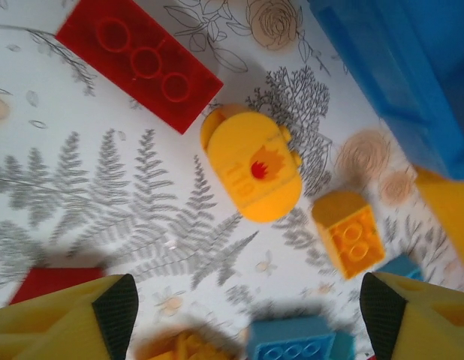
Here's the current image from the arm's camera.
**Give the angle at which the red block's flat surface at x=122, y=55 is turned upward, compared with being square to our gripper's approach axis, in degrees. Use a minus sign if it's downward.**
3

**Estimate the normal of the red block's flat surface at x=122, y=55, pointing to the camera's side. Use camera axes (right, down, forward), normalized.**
[0.20, 0.38, -0.91]

